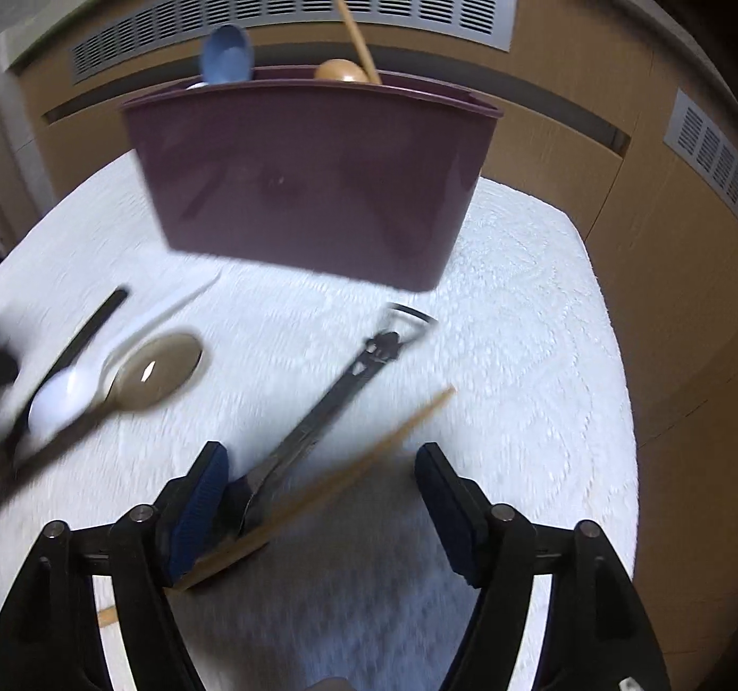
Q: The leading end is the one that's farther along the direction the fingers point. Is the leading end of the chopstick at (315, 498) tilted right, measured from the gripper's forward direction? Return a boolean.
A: true
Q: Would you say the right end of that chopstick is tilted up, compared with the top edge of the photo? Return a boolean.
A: true
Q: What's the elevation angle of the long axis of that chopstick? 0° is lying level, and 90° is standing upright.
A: 1 degree
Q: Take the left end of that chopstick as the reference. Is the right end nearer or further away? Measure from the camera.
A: further away
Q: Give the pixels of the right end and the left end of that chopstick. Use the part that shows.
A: (453, 387) and (166, 589)
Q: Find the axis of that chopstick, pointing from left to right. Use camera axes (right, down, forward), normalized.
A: (0.74, -0.47, 0.48)
